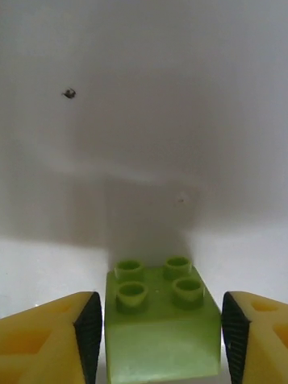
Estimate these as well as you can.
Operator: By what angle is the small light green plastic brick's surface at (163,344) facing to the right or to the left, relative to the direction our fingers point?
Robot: 6 degrees to the right
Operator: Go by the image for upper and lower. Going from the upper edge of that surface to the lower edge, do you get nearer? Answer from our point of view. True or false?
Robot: False
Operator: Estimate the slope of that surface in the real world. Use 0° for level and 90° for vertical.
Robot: 5 degrees
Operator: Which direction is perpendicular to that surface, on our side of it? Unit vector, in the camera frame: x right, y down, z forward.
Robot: (0.05, 0.17, -0.98)
